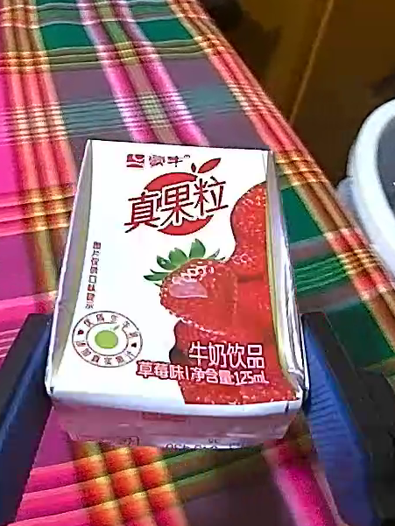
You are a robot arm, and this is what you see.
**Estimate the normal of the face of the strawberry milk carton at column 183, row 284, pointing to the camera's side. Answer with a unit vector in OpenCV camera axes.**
[0.10, -0.53, -0.84]

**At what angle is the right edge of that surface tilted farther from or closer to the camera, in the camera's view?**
5° farther.

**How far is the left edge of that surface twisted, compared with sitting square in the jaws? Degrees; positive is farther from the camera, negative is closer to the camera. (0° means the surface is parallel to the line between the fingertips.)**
-3

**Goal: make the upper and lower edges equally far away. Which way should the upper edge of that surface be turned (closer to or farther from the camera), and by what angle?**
Turn it 30° closer to the camera.

